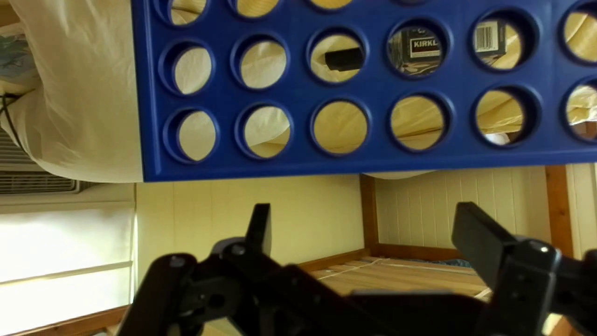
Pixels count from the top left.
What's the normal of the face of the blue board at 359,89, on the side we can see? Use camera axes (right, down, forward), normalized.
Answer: (-0.14, 0.01, -0.99)
